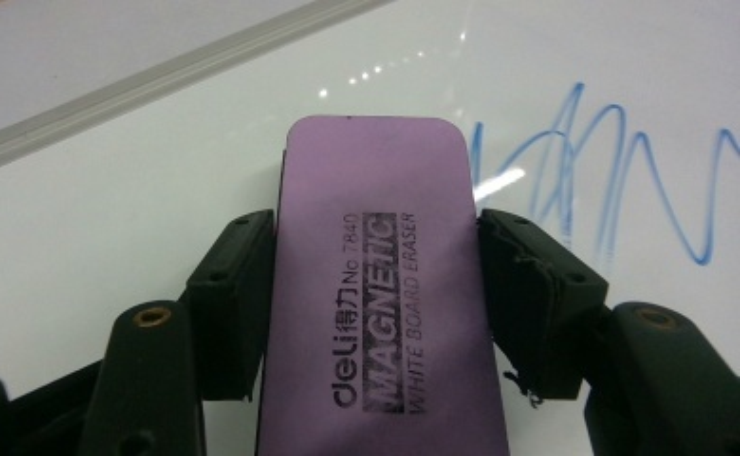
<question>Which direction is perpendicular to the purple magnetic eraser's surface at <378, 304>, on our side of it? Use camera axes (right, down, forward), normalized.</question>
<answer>[0.07, -0.44, -0.89]</answer>
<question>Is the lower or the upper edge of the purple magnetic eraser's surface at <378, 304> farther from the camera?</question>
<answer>Upper</answer>
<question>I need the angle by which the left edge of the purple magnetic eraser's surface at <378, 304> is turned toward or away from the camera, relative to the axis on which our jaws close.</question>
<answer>0°</answer>
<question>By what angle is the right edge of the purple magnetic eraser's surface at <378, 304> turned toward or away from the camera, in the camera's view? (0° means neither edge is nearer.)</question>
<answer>Away by 5°</answer>
